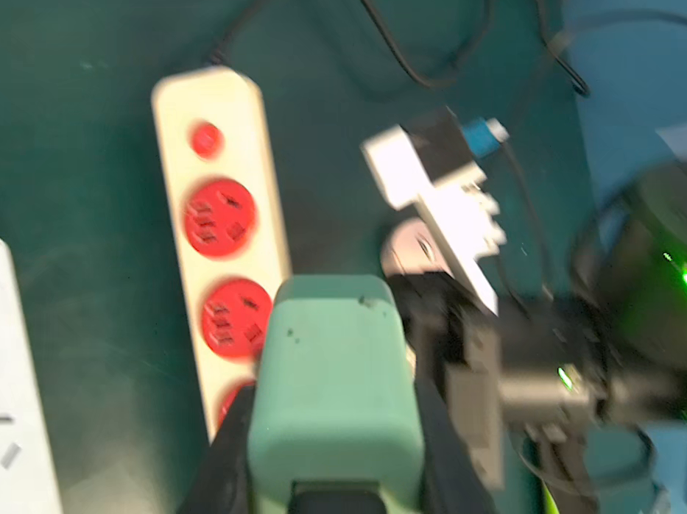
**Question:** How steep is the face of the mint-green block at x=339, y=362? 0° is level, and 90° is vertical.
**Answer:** 67°

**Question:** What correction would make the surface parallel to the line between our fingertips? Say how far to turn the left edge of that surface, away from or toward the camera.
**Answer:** 0°

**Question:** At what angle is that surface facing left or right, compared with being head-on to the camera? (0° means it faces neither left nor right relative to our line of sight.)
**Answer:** 0°

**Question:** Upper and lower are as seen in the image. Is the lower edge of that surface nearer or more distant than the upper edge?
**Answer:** Nearer

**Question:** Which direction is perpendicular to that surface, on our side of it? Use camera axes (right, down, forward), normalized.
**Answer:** x=0.00, y=-0.82, z=-0.57

